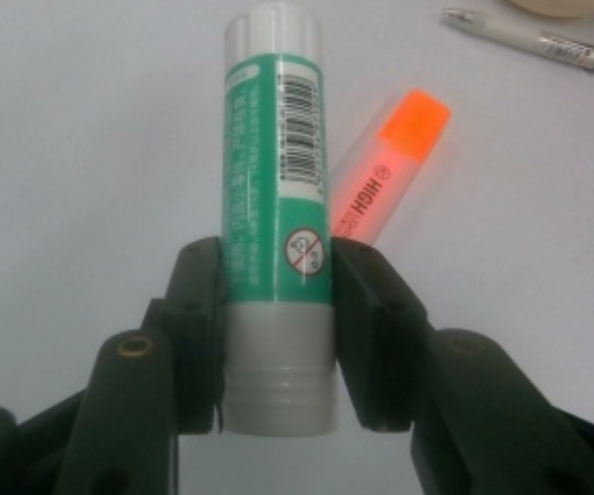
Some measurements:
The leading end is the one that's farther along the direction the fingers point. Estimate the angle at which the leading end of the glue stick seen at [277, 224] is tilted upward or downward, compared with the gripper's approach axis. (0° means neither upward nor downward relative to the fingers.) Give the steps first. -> Ends: upper [273, 3]; lower [280, 435]
Axis, lower to upper (right, down, forward): x=-0.02, y=-1.00, z=0.07
Fingers: x=-0.13, y=-0.30, z=0.94
Result: Up by 68 deg
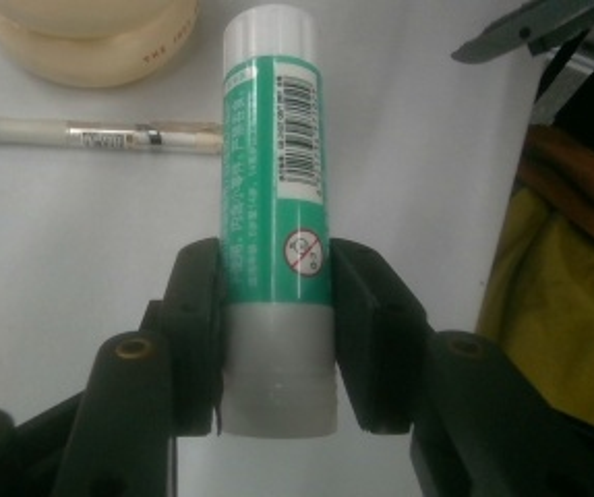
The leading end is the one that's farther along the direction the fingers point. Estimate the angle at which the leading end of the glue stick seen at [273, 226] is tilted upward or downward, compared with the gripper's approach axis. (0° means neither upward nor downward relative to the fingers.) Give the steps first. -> Ends: upper [268, 5]; lower [277, 437]
Axis, lower to upper (right, down, forward): x=-0.03, y=-0.98, z=0.21
Fingers: x=-0.14, y=-0.30, z=0.94
Result: Up by 60 deg
